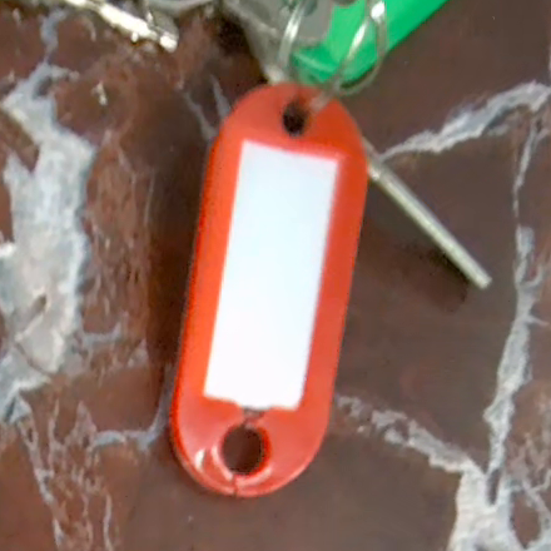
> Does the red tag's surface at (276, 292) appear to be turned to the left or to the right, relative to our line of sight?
To the right
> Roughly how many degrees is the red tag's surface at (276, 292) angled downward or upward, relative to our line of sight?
17 degrees upward
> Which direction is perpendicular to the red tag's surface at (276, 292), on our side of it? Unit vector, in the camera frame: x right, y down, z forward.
[0.46, -0.28, -0.85]
